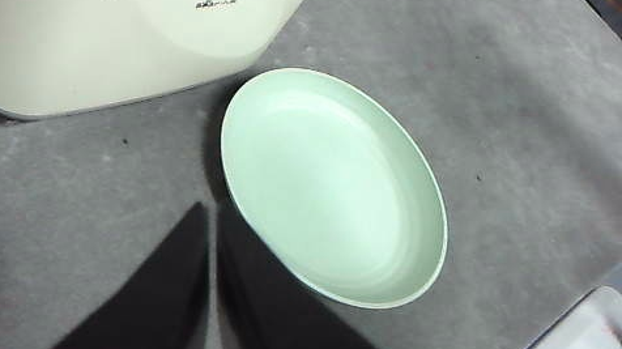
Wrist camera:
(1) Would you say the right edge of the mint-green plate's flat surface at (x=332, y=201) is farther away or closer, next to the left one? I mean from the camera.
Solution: Farther away
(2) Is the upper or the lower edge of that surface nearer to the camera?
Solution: The lower edge
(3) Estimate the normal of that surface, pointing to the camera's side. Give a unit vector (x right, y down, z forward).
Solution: x=0.53, y=-0.47, z=-0.70
